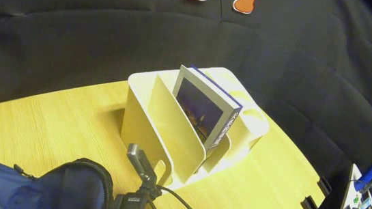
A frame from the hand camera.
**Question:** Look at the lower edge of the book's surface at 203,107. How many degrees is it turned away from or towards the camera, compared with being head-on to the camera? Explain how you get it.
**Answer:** Normal (right, down, forward): [-0.78, 0.12, -0.61]
Result: Away from the camera by 10 degrees

